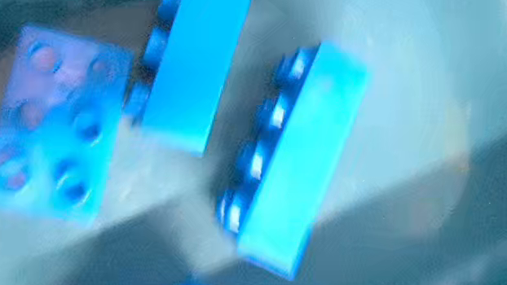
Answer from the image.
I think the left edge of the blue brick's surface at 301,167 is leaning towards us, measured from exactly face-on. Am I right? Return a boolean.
True

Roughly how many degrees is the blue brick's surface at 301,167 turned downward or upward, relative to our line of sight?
Down by 7°

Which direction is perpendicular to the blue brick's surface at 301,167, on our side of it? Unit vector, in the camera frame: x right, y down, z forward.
[0.28, 0.09, -0.96]

